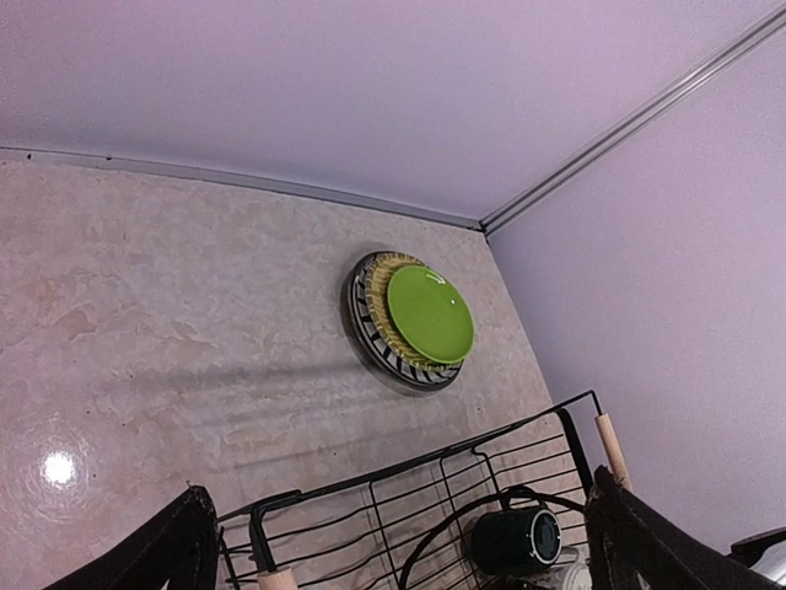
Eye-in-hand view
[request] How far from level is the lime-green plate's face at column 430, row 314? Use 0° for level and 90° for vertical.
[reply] 8°
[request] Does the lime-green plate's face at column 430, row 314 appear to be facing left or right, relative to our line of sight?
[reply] right
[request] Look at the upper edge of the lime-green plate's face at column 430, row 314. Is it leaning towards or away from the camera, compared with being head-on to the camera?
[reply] away from the camera
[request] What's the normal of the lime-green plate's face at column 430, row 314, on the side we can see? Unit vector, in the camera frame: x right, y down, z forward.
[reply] [0.54, -0.43, -0.72]
